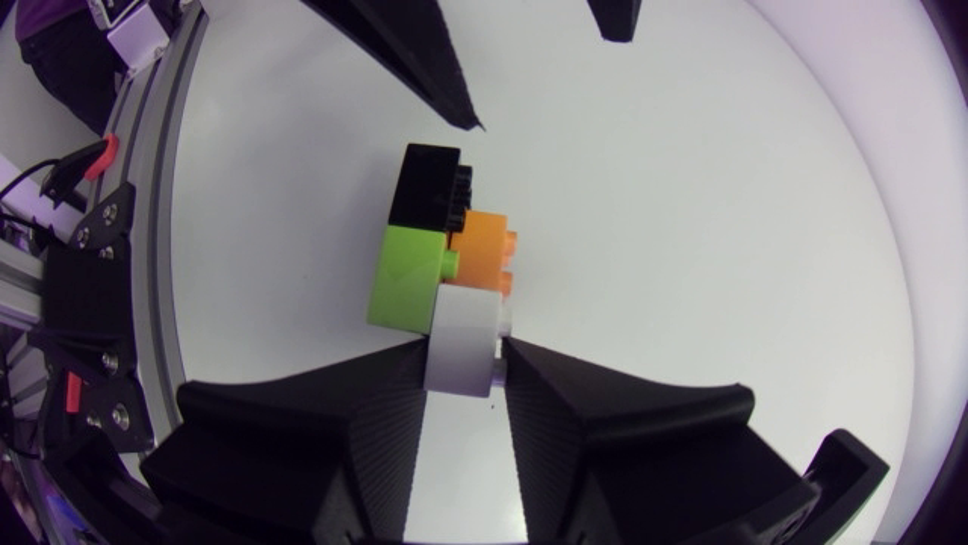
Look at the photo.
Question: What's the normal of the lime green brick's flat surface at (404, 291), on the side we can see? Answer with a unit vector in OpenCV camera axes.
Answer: (0.10, -0.07, -0.99)

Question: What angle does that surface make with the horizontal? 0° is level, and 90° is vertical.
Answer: 11°

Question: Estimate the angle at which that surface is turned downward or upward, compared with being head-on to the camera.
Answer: 1° upward

